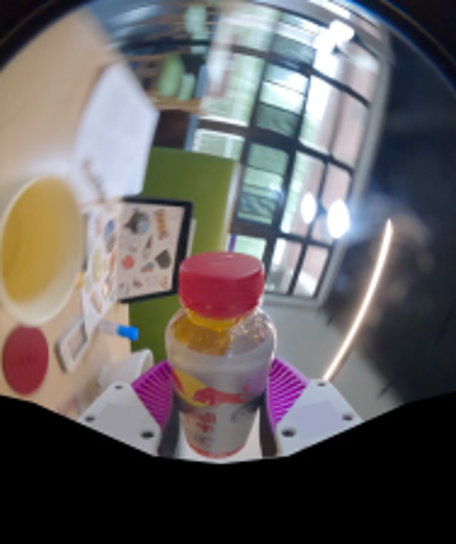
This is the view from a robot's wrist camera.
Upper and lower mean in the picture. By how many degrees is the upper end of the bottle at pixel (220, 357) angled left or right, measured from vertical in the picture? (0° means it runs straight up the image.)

1° right.

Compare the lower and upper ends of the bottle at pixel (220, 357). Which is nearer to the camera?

The upper end.

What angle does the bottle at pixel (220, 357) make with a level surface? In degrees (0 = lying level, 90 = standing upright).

9°.

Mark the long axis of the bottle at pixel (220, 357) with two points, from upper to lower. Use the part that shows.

(222, 253) and (218, 457)

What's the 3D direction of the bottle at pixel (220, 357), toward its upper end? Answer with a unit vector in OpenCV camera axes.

x=0.03, y=-0.97, z=-0.23

